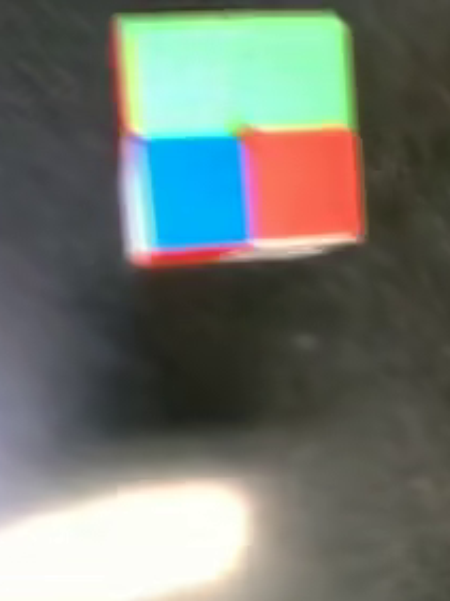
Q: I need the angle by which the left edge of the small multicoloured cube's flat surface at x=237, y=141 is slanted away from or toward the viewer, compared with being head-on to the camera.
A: 9 degrees toward the viewer.
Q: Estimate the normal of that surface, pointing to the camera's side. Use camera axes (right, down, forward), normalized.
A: (0.14, -0.02, -0.99)
